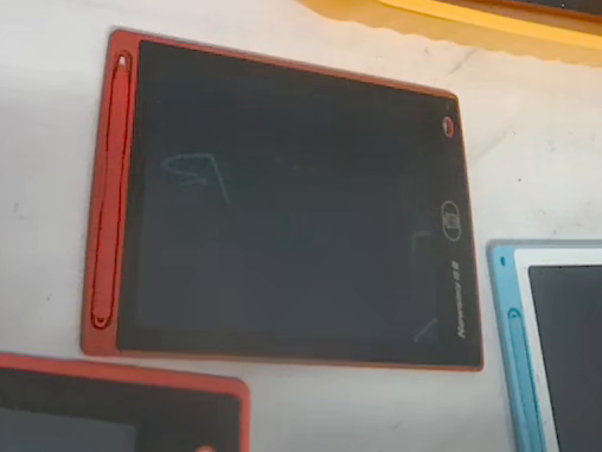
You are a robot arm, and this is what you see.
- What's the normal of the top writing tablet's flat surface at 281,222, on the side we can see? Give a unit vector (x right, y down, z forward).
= (0.48, -0.13, -0.87)
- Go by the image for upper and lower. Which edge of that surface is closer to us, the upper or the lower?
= The lower edge
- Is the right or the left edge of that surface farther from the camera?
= The right edge
